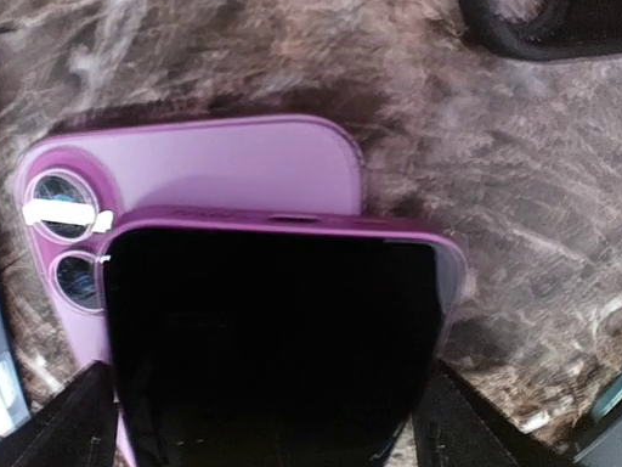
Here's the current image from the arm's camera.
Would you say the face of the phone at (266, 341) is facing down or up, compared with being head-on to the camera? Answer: down
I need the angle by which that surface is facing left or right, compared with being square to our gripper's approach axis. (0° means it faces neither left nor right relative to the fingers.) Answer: right by 1 degree
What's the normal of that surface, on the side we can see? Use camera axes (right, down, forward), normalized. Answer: (0.11, 0.43, -0.89)
